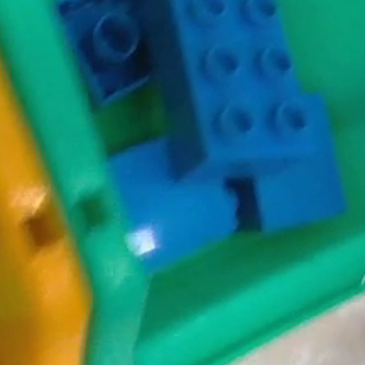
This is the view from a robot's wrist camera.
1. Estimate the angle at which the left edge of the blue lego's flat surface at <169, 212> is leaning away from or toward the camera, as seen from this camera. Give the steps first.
Normal (right, down, forward): (0.50, -0.13, -0.85)
Result: toward by 29 degrees
